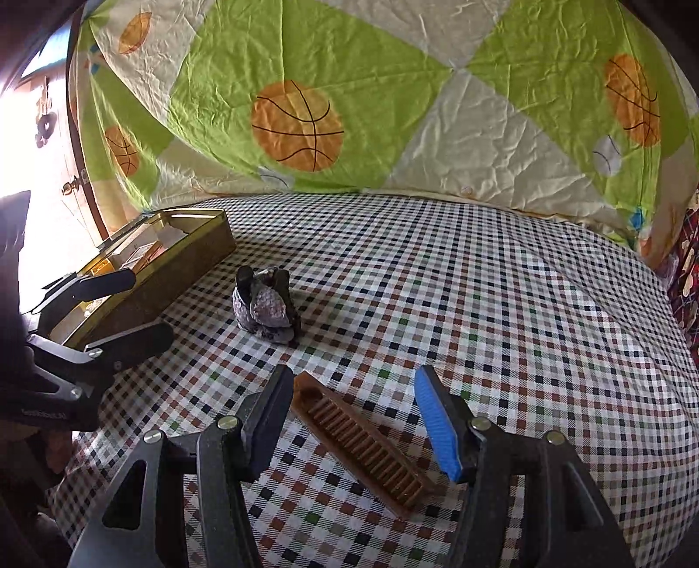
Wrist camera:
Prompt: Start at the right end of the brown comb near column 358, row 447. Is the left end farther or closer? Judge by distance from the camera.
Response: Farther.

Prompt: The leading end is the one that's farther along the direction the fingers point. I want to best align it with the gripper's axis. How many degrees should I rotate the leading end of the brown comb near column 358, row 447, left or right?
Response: Turn it 44 degrees right.

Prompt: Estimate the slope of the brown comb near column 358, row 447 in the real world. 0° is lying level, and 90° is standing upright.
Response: 0 degrees.

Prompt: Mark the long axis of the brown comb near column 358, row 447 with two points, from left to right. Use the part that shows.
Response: column 294, row 377 and column 428, row 509

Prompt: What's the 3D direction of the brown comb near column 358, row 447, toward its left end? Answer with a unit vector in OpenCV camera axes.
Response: (-0.65, -0.43, 0.63)

